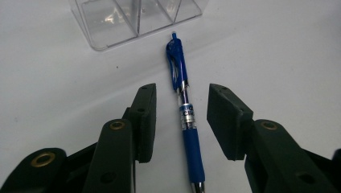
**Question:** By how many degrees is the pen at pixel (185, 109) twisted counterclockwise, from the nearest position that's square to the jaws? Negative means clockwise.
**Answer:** 10

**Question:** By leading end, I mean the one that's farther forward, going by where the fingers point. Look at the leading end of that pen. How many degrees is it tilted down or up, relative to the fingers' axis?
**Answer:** 54 deg up

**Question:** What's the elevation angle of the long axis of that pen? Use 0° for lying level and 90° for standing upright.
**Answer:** 1 deg

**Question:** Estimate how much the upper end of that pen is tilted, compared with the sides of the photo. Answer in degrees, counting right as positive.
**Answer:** -10

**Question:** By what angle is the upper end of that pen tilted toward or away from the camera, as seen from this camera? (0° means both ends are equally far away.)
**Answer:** 16 deg away

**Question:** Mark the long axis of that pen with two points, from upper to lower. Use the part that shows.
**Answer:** (172, 32) and (199, 192)

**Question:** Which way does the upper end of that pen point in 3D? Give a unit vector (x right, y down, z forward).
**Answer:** [-0.14, -0.94, 0.31]

